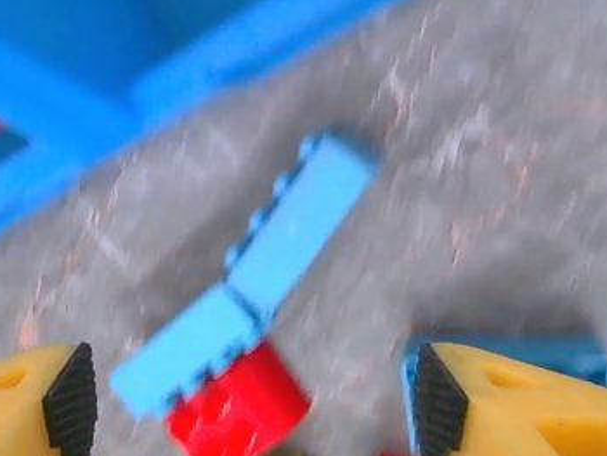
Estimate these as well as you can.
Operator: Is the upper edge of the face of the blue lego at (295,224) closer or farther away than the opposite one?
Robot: Closer
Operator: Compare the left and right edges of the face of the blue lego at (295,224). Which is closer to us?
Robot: Right
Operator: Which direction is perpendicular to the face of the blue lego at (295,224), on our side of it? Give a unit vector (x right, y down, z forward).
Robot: x=-0.27, y=0.23, z=-0.94
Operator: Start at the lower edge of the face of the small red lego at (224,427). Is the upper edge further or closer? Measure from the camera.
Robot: Closer
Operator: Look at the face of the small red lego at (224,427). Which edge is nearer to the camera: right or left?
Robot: Right
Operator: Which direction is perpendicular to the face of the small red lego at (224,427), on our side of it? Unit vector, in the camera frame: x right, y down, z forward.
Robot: x=-0.18, y=0.22, z=-0.96
